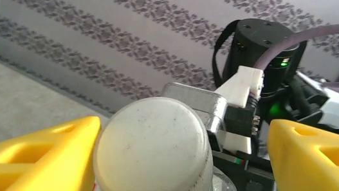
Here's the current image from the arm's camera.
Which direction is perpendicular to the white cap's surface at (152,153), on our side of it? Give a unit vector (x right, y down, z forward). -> x=-0.09, y=-0.59, z=-0.80
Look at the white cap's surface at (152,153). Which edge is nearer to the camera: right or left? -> right
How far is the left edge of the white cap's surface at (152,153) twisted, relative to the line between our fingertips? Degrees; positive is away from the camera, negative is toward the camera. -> 3
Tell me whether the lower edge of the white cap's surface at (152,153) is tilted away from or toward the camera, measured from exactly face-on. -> toward
